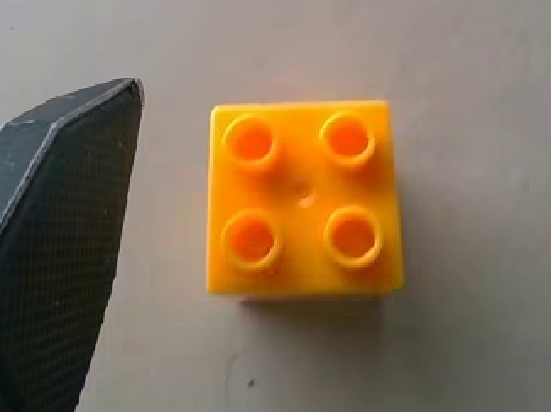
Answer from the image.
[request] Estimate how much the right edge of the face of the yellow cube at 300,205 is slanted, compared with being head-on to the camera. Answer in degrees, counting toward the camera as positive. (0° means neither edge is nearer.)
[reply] 1
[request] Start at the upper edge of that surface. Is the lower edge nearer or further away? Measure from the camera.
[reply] nearer
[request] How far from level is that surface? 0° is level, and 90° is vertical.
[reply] 5°
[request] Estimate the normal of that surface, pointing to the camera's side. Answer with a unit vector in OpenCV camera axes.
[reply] x=-0.05, y=-0.17, z=-0.98
